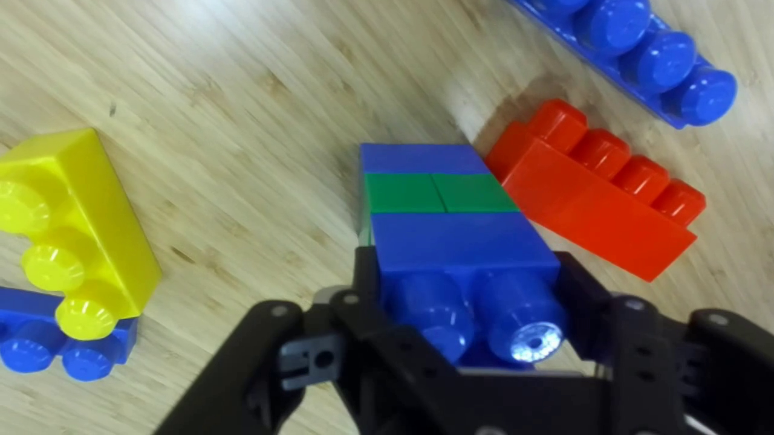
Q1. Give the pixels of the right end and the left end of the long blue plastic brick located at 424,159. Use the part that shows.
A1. 489,160 and 360,158

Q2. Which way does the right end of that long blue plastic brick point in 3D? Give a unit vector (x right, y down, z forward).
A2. x=1.00, y=0.01, z=0.04

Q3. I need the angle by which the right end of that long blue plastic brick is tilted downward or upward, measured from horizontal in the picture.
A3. 1° down.

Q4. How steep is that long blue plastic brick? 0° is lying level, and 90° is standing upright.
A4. 3°.

